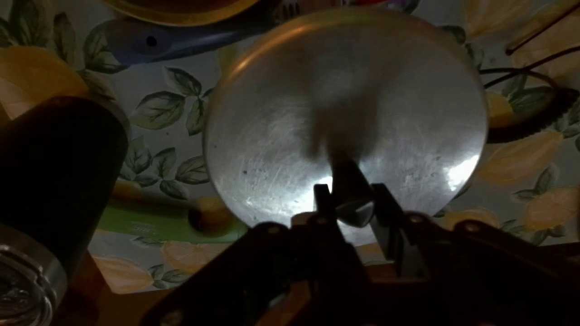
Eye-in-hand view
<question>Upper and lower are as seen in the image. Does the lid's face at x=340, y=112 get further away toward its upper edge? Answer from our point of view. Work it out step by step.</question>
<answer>Normal (right, down, forward): (0.03, 0.62, -0.78)
Result: No</answer>
